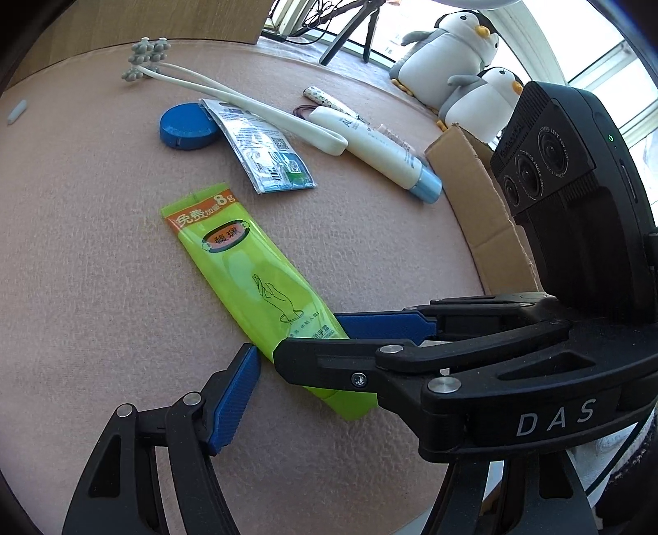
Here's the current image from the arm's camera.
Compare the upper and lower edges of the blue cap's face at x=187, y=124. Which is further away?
upper
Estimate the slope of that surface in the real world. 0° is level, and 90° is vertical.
1°
